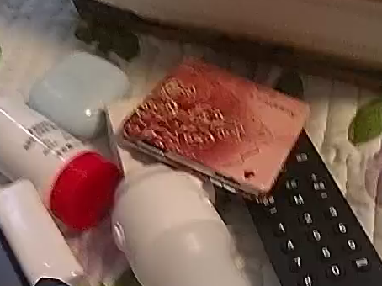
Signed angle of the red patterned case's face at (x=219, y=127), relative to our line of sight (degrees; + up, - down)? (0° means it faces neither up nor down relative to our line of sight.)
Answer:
45
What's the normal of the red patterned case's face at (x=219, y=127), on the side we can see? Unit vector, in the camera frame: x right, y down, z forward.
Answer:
(0.08, -0.68, -0.73)
